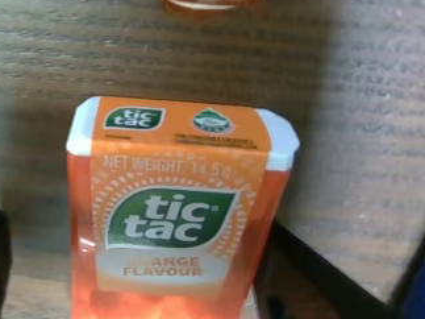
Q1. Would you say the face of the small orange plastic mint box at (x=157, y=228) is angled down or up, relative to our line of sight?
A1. Down

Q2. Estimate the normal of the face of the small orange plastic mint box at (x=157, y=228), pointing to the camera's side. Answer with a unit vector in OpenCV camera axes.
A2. (0.12, 0.62, -0.77)

